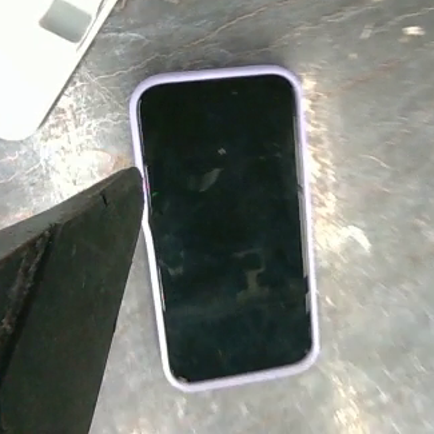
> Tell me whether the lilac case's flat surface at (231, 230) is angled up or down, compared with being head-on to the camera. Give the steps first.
Normal (right, down, forward): (0.06, 0.37, -0.93)
Result: Down
